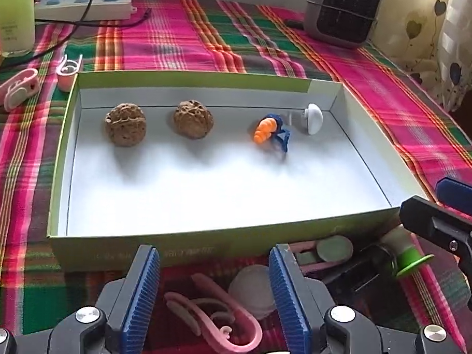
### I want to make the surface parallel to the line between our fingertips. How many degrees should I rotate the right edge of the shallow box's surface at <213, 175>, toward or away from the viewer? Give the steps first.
Normal (right, down, forward): [0.22, -0.65, -0.73]
Line between the fingertips: [1.00, 0.01, 0.08]
Result: turn it 9 degrees toward the viewer

